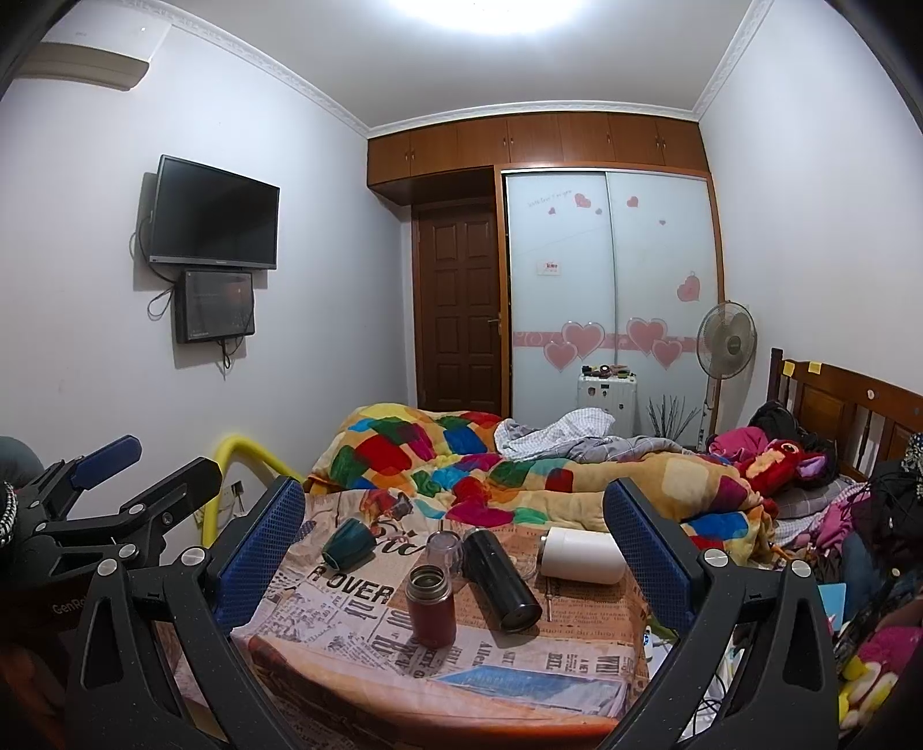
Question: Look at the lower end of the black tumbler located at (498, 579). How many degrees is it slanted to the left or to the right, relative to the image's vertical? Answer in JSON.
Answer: {"direction": "right", "degrees": 31}

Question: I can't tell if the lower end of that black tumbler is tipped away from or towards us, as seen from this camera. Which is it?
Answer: towards

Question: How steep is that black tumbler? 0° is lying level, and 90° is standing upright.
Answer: 1°

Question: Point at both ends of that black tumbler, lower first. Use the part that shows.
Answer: (527, 628) and (469, 530)

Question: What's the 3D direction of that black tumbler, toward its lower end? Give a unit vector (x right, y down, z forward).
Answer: x=0.29, y=0.18, z=-0.94

